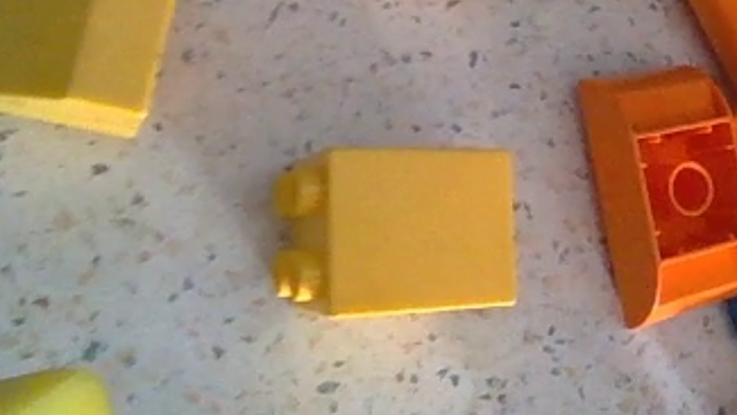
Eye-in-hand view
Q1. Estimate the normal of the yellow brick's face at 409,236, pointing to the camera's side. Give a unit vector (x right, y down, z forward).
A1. [0.28, -0.05, -0.96]

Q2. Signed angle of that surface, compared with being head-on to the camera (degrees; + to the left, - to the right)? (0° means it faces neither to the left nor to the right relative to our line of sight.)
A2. -19

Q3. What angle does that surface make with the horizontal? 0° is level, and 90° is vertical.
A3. 1 degree

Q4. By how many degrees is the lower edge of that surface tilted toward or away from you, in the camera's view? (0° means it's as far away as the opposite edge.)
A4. 1 degree toward me

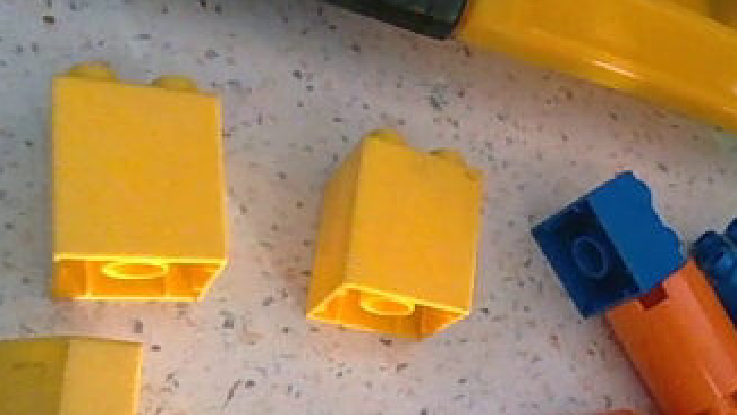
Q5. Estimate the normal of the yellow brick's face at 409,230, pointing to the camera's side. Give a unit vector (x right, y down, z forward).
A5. [0.32, -0.34, -0.88]

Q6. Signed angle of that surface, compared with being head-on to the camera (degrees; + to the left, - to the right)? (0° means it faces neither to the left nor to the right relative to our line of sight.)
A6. -22

